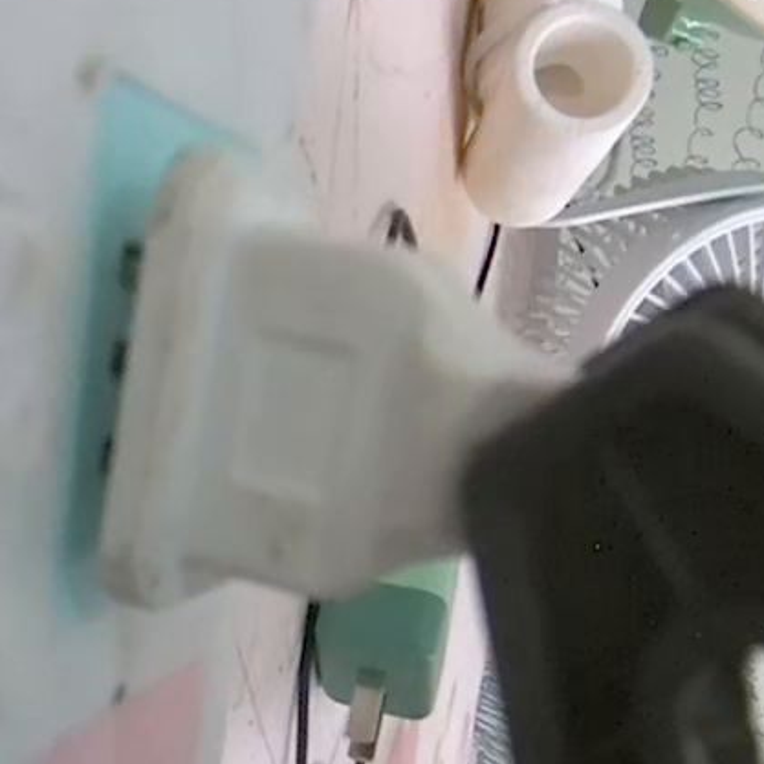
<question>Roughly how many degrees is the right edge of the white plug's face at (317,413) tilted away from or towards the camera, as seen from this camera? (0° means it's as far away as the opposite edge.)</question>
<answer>2° towards the camera</answer>
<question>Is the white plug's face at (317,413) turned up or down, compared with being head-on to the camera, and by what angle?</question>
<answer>8° down</answer>
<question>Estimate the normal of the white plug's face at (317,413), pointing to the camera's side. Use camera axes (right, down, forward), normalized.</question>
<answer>x=0.01, y=0.12, z=-0.99</answer>
